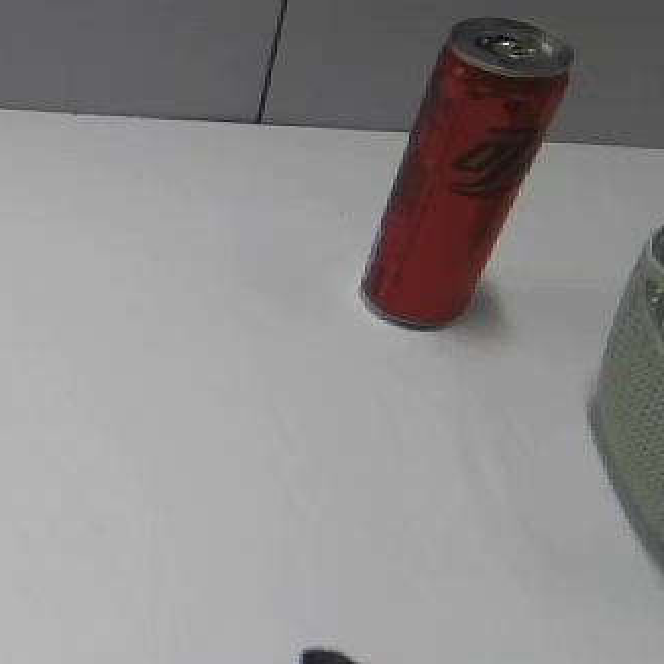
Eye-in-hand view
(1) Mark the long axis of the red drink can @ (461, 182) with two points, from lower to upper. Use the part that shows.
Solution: (399, 323) and (529, 24)
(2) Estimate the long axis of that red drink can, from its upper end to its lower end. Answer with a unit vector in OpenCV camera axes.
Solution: x=-0.24, y=0.72, z=0.66
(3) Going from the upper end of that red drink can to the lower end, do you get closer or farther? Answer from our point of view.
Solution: Farther.
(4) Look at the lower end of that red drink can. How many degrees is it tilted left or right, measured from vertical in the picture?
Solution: Left by 24 degrees.
